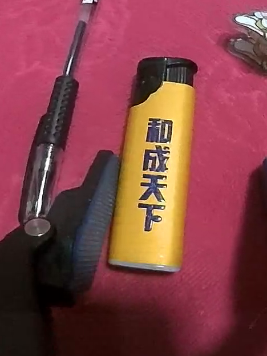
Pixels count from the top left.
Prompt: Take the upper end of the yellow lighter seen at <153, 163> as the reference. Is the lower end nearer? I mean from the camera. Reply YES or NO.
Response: YES

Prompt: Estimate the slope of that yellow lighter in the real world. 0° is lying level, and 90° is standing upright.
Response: 1°

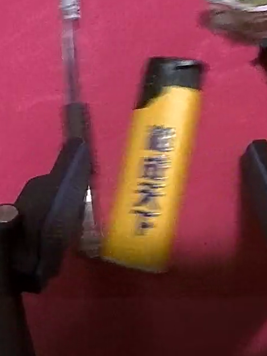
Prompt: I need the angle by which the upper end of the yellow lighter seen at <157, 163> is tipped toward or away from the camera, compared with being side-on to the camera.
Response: Away by 8°

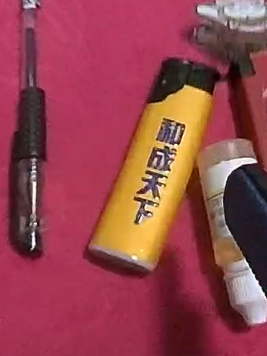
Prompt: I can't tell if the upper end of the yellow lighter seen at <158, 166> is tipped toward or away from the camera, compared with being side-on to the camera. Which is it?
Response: Away

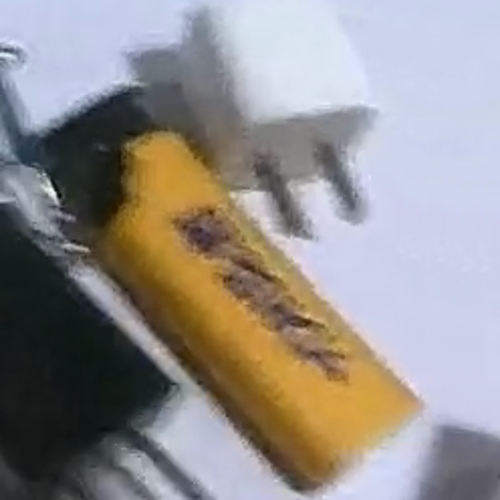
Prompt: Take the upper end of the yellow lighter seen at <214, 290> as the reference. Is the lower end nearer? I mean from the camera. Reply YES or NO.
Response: YES

